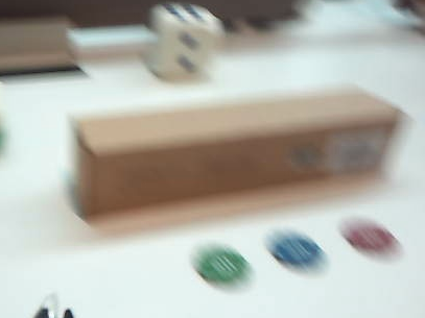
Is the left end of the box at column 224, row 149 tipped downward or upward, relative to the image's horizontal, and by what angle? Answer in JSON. {"direction": "down", "degrees": 9}
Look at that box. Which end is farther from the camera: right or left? right
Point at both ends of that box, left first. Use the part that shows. column 74, row 172 and column 402, row 122
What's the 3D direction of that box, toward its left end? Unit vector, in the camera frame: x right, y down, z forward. x=-0.88, y=0.15, z=-0.45
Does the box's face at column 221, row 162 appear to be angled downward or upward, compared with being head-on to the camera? down
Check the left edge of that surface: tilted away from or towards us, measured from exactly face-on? towards
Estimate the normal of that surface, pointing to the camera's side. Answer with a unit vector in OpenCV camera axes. x=0.45, y=0.50, z=-0.74
